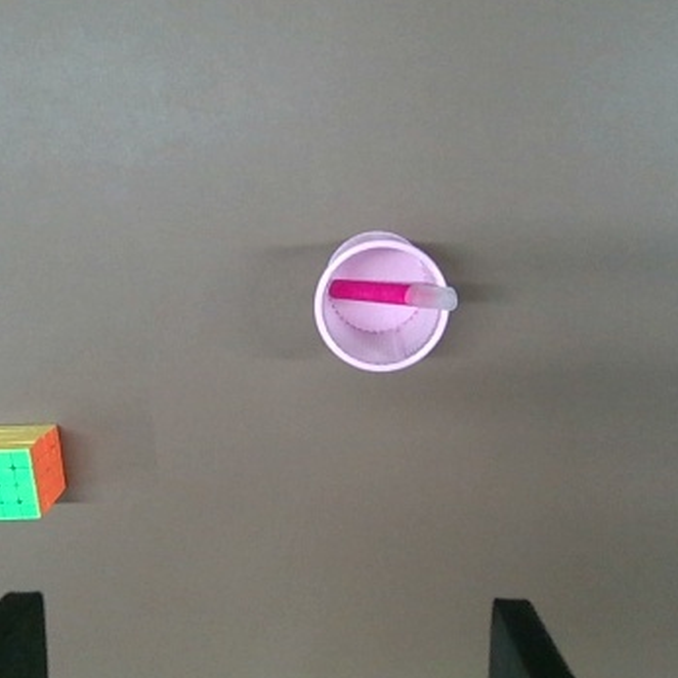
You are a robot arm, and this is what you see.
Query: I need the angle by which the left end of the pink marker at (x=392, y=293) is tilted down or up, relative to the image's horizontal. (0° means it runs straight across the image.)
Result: Up by 4 degrees
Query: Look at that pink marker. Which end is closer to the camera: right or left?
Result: Right
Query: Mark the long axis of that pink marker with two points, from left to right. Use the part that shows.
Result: (x=329, y=288) and (x=456, y=298)
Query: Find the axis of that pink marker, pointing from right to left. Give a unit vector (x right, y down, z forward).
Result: (-0.67, -0.10, 0.73)
